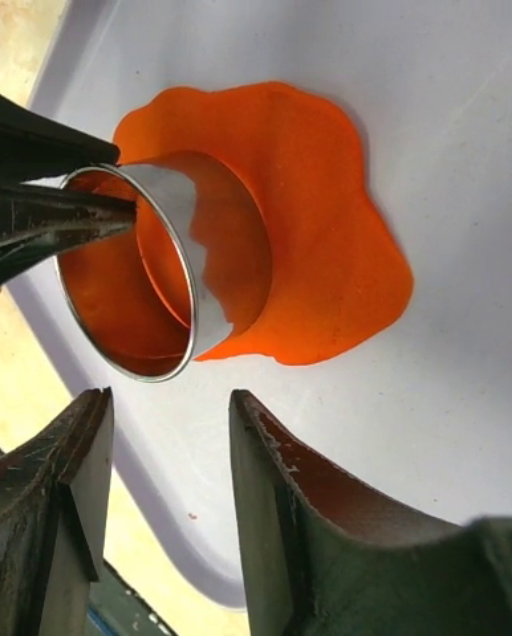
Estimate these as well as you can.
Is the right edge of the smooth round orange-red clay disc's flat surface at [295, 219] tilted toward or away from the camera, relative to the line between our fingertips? toward
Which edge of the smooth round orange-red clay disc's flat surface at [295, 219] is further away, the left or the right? left
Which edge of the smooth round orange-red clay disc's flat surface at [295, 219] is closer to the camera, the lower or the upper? upper
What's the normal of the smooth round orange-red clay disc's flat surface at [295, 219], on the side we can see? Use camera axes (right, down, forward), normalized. x=-0.61, y=0.32, z=-0.73
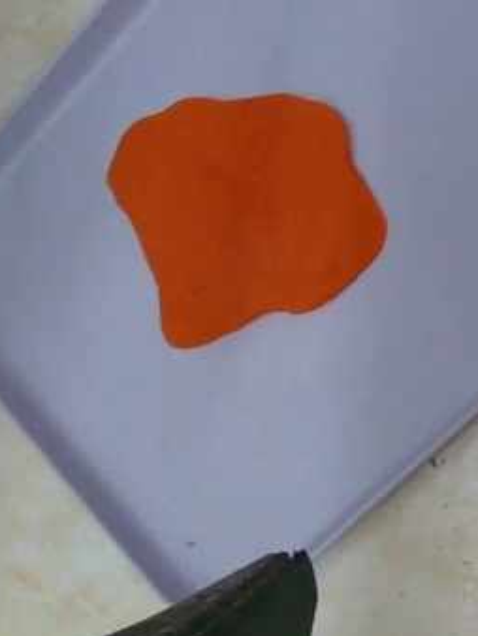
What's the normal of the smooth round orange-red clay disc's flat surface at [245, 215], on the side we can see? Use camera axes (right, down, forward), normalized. x=-0.53, y=-0.02, z=-0.85
